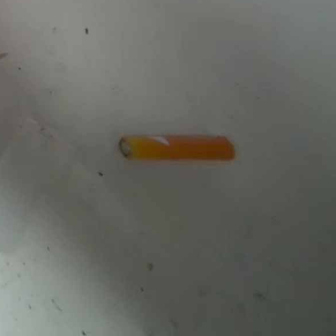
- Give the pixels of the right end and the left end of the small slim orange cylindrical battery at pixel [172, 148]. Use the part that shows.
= [233, 148] and [119, 148]
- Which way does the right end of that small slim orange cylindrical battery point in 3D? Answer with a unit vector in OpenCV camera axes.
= (0.85, -0.12, 0.51)
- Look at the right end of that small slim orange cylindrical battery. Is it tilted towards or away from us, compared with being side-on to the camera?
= Away from us
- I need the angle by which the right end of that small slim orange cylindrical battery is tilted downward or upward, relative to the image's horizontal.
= 0 deg
